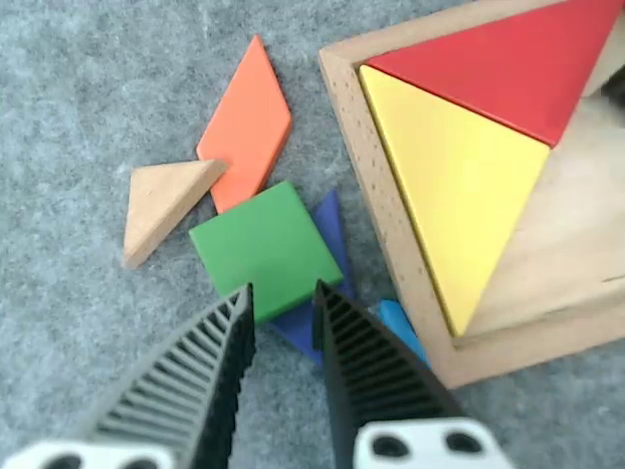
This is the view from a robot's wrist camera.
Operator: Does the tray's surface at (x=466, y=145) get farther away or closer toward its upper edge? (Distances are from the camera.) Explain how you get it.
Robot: Normal (right, down, forward): x=-0.04, y=-0.22, z=-0.97
Result: farther away
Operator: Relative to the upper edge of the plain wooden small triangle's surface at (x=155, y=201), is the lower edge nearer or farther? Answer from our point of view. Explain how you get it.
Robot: Normal (right, down, forward): x=-0.29, y=-0.27, z=-0.92
Result: nearer
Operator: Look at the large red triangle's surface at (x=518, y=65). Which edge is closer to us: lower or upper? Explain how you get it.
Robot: Normal (right, down, forward): x=-0.04, y=-0.23, z=-0.97
Result: lower
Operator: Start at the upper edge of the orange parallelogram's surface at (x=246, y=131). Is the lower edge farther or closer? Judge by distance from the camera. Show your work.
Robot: Normal (right, down, forward): x=-0.07, y=-0.23, z=-0.97
Result: closer
